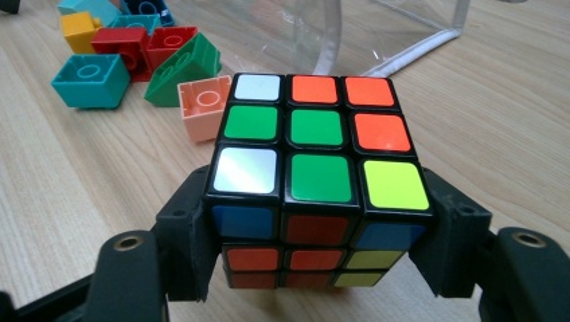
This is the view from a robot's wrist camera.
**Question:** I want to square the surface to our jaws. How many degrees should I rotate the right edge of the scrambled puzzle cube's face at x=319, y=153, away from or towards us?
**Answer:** turn it 3° towards us

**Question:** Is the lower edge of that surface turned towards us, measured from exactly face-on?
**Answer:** yes

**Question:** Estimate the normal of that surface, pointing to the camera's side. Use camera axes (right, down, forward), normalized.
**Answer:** (0.05, -0.60, -0.80)

